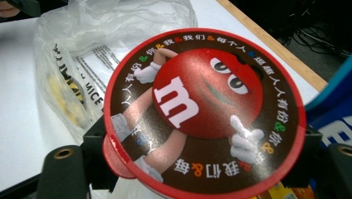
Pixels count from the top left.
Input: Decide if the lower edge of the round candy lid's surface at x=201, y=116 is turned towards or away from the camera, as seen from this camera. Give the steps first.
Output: Normal (right, down, forward): x=0.01, y=-0.49, z=-0.87
Result: Towards
